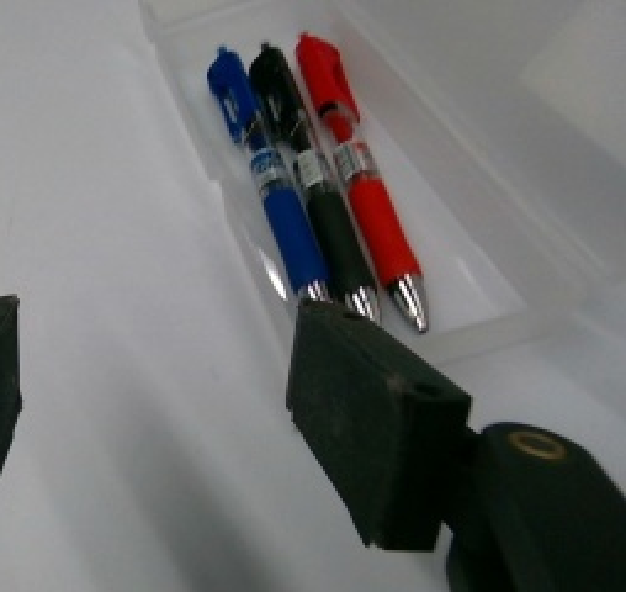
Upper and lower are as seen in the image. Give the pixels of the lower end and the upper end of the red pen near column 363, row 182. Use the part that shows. column 419, row 332 and column 306, row 31
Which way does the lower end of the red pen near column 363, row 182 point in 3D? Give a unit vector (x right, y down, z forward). [0.20, 0.84, -0.51]
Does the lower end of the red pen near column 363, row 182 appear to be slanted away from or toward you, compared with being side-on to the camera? toward
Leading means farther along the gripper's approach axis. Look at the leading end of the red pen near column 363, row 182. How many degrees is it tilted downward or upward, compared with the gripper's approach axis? up by 39°
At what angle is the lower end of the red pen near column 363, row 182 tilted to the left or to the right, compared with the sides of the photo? right by 21°
